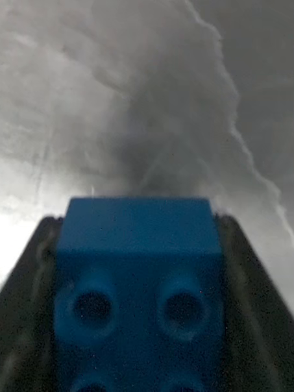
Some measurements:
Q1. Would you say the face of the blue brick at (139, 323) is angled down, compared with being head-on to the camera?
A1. Yes

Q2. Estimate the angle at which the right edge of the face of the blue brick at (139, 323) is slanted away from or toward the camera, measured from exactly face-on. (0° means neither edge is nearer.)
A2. Away from the camera by 4°

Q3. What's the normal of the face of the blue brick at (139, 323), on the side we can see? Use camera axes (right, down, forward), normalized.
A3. x=0.09, y=0.26, z=-0.96

